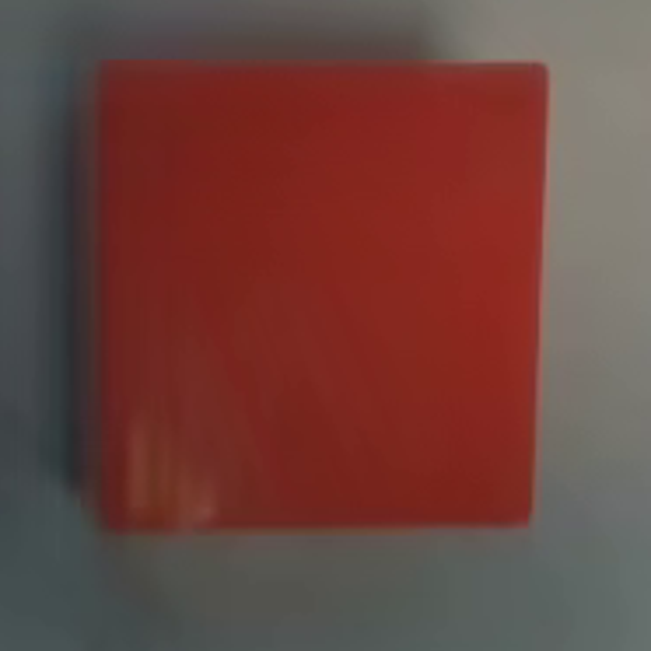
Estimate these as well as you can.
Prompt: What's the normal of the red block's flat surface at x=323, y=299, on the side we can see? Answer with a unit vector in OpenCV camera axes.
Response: [0.15, -0.01, -0.99]

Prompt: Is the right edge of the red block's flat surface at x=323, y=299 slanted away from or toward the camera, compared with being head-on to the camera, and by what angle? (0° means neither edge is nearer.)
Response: 9° away from the camera.

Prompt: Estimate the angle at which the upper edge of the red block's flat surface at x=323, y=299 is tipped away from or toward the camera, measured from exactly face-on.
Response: 1° away from the camera.

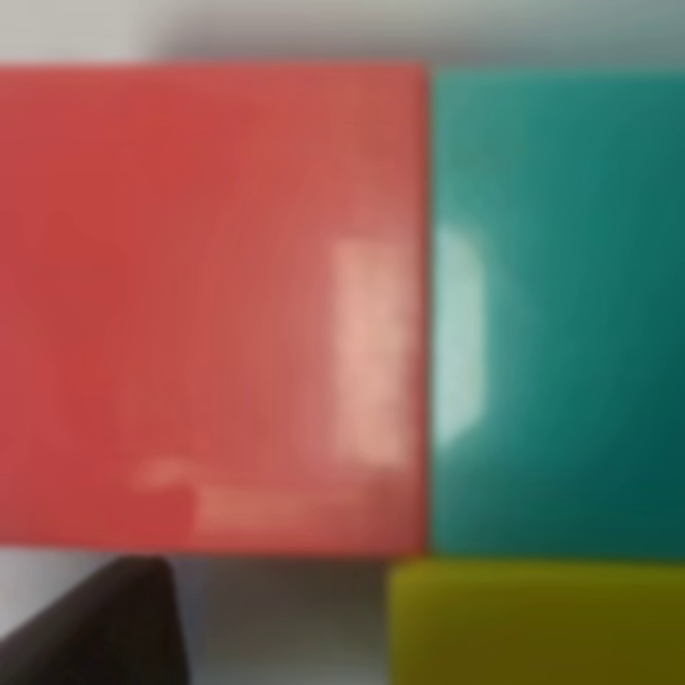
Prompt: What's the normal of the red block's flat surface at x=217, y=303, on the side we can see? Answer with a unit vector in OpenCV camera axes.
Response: [-0.24, 0.17, -0.95]

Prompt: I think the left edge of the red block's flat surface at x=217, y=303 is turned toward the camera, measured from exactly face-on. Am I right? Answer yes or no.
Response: No.

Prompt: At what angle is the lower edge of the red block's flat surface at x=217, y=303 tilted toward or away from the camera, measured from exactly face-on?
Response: 8° away from the camera.

